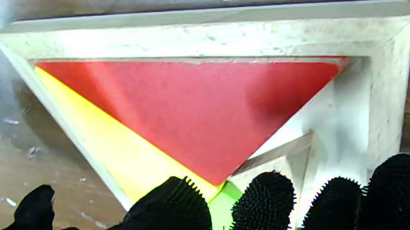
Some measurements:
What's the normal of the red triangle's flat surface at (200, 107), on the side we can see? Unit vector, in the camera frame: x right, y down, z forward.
x=-0.43, y=0.60, z=-0.68
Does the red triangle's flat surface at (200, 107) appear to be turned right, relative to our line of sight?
No
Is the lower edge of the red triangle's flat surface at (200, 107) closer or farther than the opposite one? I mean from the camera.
Farther
